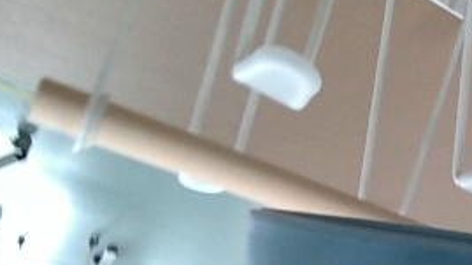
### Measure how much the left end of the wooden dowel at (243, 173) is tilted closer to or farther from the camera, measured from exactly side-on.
Closer to the camera by 12 degrees

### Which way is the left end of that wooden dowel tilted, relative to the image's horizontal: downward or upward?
Upward

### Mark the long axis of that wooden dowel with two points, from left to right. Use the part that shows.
(30, 103) and (419, 231)

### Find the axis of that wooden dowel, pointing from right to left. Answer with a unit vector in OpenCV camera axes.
[-0.93, -0.32, -0.18]

